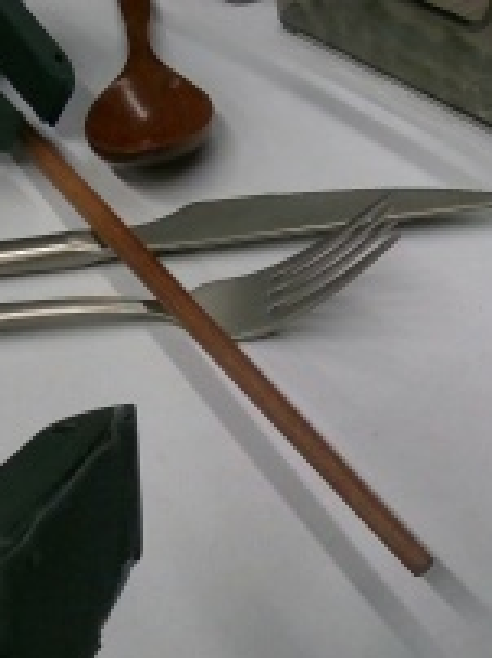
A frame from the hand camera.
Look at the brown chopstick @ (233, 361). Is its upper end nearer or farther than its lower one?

farther

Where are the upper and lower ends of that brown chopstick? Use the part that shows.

(20, 131) and (426, 569)

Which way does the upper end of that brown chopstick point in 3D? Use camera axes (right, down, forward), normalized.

[-0.55, -0.57, 0.61]

